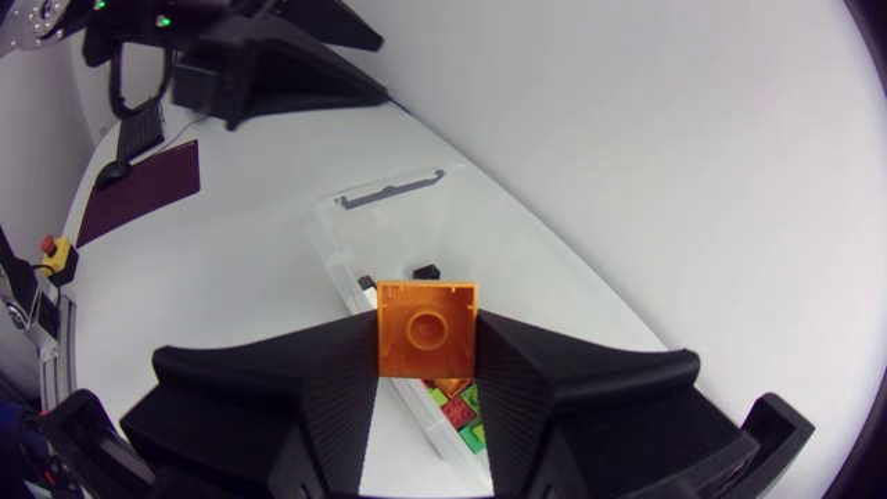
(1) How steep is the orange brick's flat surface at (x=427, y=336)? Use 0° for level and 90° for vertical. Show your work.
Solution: Normal (right, down, forward): (0.03, -0.04, -1.00)
Up: (0.18, -0.66, -0.73)
Result: 41 degrees
